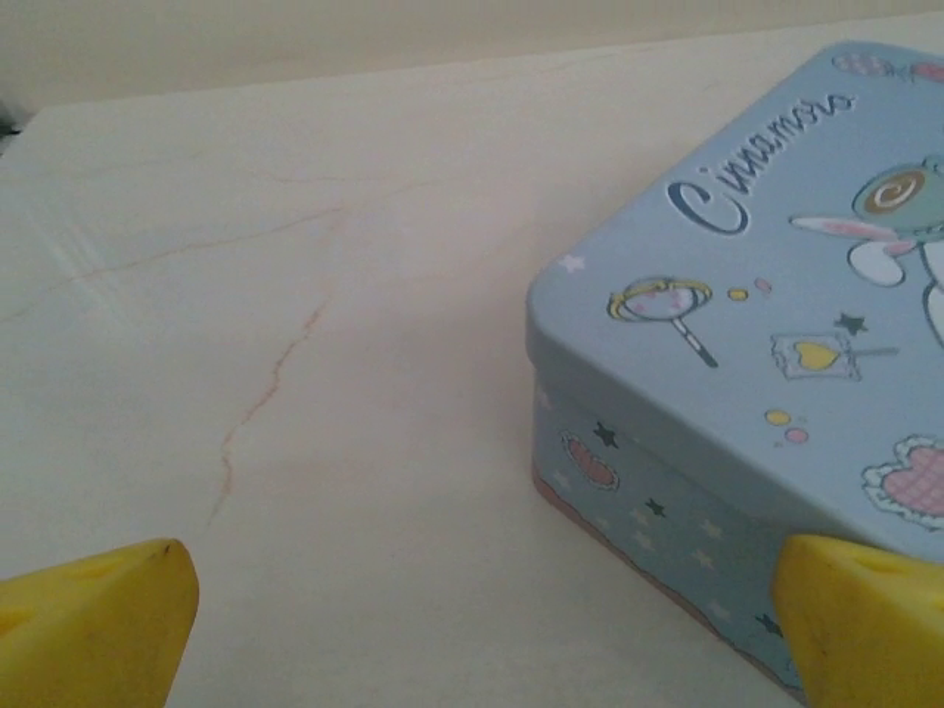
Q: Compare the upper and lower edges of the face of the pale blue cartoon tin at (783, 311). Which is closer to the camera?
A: lower
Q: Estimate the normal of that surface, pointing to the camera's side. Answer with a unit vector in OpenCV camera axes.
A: [-0.06, -0.64, -0.77]
